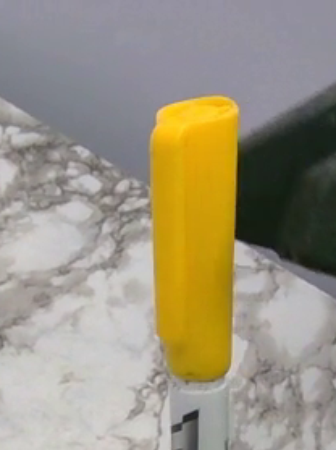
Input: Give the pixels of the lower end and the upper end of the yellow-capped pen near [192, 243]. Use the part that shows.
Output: [194, 379] and [191, 96]
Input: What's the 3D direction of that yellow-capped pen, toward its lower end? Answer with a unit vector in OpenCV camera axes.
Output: x=0.01, y=0.98, z=0.22
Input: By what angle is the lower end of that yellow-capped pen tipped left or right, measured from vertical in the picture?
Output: right by 1 degree
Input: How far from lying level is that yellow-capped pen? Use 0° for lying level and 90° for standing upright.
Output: 57 degrees
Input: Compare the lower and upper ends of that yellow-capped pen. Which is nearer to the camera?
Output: the upper end
